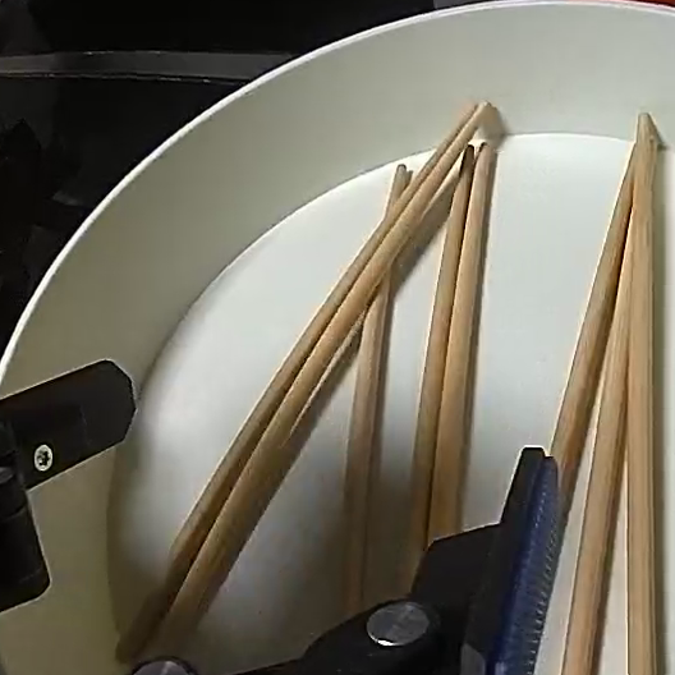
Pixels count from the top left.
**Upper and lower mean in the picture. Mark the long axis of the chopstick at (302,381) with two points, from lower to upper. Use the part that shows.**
(149,673) and (485,101)

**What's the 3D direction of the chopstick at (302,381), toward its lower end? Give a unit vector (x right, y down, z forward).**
x=-0.50, y=0.81, z=-0.31

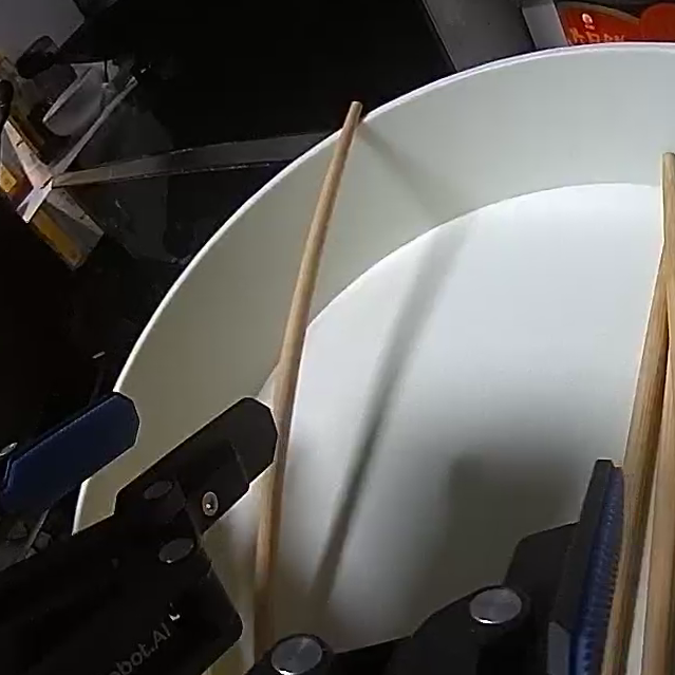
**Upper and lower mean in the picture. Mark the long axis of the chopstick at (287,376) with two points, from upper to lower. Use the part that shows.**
(357,101) and (265,657)

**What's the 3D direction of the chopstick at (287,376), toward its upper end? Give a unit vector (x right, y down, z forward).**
x=0.18, y=-0.94, z=0.29

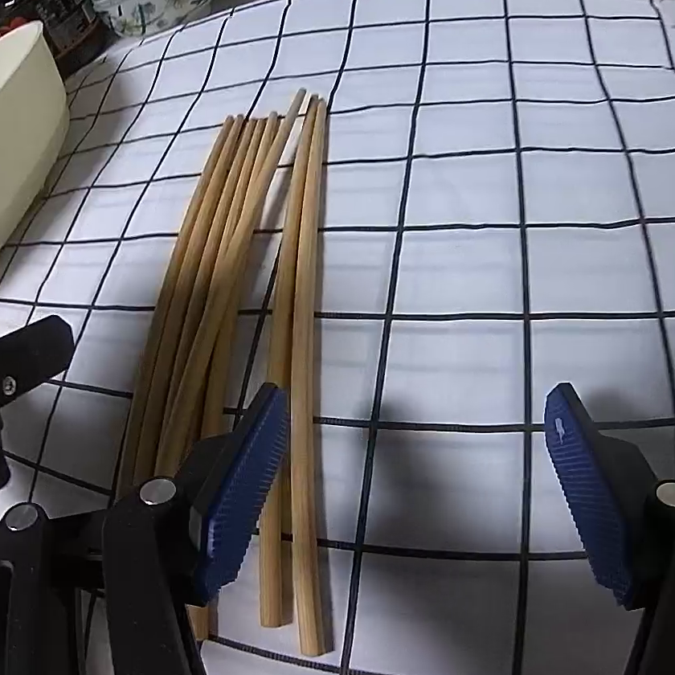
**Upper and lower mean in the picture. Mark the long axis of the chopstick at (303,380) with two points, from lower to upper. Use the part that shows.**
(312,656) and (320,101)

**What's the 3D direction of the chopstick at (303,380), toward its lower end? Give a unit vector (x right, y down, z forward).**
x=0.00, y=0.88, z=-0.47

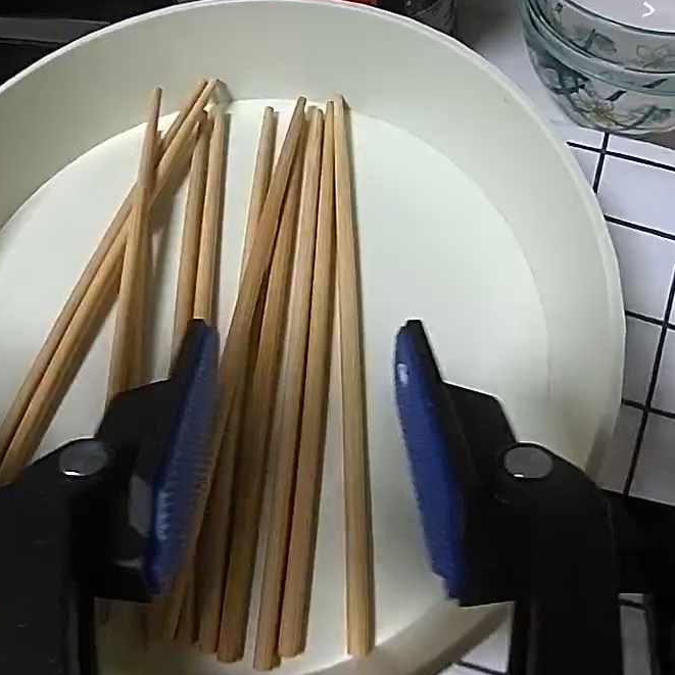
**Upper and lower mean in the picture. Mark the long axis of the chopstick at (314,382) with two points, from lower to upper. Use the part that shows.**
(294,658) and (332,102)

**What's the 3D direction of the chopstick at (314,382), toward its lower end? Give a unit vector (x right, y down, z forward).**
x=-0.05, y=0.92, z=-0.38

